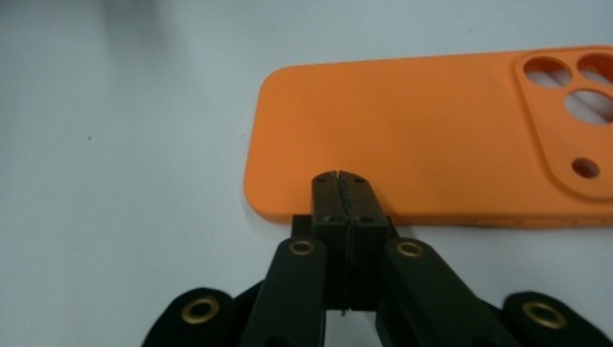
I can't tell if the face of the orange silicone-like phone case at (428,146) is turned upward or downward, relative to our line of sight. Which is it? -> Upward.
